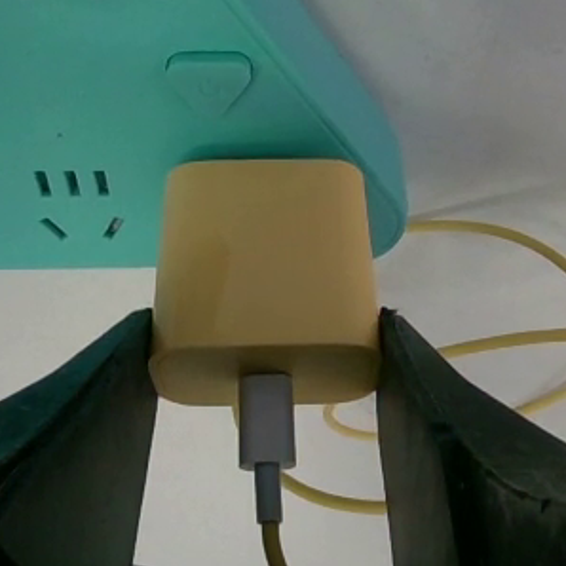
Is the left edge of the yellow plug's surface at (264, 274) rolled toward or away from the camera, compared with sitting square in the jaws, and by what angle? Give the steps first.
Normal (right, down, forward): [-0.01, -0.47, -0.88]
Line between the fingertips: [1.00, 0.00, -0.03]
Result: 1 degree toward
